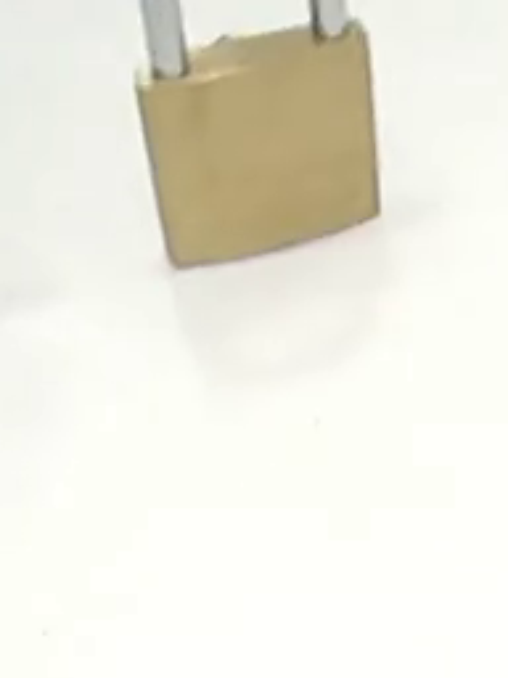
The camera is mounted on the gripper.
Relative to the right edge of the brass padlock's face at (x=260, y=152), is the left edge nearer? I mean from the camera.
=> yes
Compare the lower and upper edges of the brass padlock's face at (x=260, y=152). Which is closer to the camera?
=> the upper edge
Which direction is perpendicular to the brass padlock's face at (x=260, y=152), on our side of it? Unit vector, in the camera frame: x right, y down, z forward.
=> [0.20, 0.38, -0.90]
